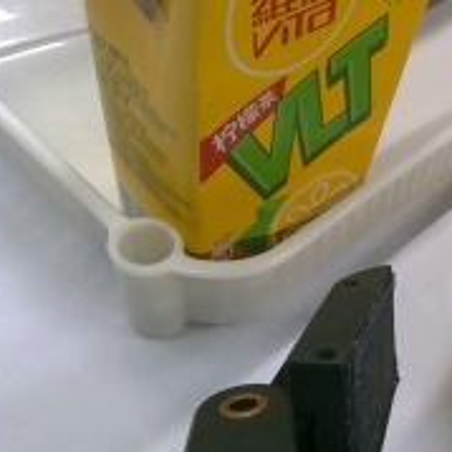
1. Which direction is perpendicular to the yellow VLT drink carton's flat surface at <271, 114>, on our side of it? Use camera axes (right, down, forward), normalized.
[0.57, 0.65, -0.50]
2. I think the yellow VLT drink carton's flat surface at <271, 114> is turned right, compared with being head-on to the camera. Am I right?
yes
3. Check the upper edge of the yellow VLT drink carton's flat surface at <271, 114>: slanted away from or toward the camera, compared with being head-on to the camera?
toward
